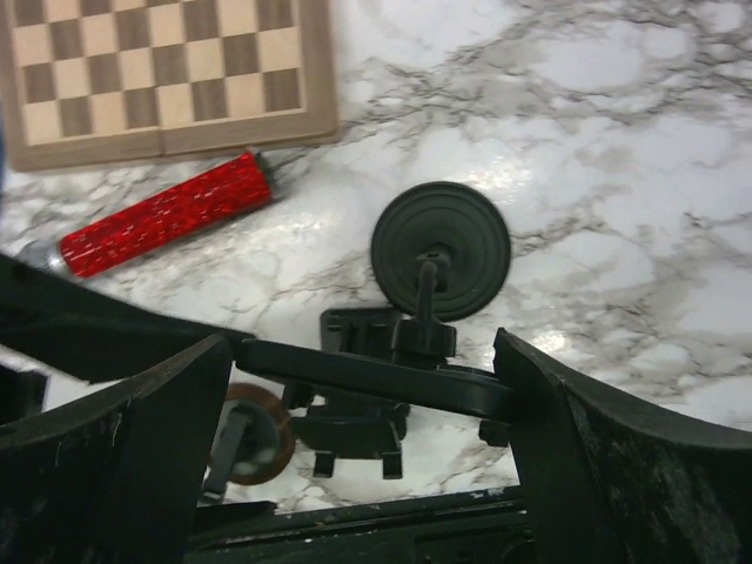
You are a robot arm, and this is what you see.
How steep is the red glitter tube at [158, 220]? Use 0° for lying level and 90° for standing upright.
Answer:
2 degrees
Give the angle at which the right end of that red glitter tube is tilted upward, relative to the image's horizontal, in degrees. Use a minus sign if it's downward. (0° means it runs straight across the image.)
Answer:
24
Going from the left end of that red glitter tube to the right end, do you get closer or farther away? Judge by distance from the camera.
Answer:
closer
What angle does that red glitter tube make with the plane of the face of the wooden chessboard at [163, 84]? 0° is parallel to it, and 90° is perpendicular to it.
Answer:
2 degrees
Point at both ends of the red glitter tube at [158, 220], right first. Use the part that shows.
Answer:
[266, 173] and [32, 275]
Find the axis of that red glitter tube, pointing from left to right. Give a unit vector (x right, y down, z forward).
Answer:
(0.93, -0.36, -0.11)
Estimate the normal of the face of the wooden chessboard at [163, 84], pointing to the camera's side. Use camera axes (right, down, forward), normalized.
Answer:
(-0.12, 0.09, -0.99)
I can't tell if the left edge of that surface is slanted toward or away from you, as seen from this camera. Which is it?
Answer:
away
